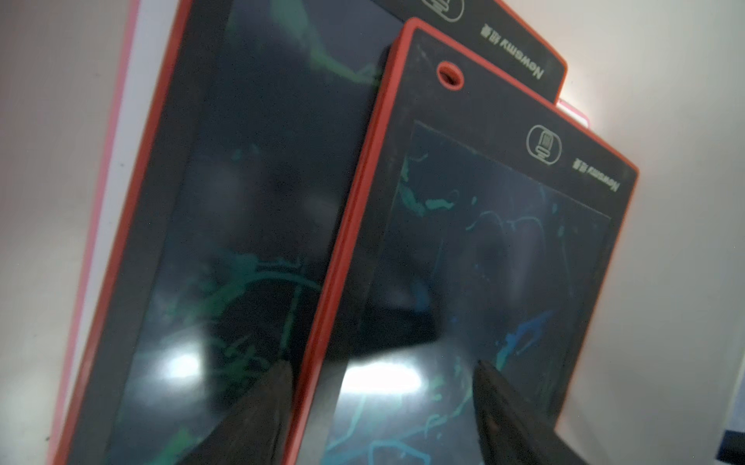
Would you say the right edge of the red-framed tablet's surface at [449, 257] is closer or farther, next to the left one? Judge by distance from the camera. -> Farther
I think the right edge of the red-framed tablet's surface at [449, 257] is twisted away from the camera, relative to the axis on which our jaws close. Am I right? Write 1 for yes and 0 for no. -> 1
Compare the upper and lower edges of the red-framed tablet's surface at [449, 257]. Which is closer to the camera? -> Upper
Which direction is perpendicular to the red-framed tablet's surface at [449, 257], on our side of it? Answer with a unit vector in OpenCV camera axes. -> x=0.35, y=0.16, z=-0.92
